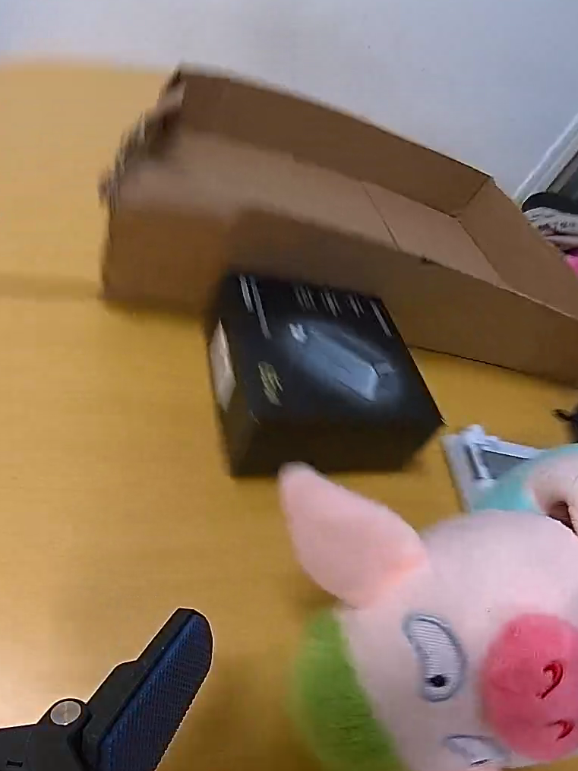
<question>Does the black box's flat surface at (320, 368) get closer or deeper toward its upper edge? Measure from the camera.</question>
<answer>deeper</answer>
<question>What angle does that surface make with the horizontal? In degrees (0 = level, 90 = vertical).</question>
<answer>1°</answer>
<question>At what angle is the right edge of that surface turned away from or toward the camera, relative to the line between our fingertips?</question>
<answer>29° away</answer>
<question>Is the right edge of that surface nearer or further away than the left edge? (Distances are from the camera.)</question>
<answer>further away</answer>
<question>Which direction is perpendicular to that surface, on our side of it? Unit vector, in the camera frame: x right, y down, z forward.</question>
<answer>(0.33, -0.67, -0.66)</answer>
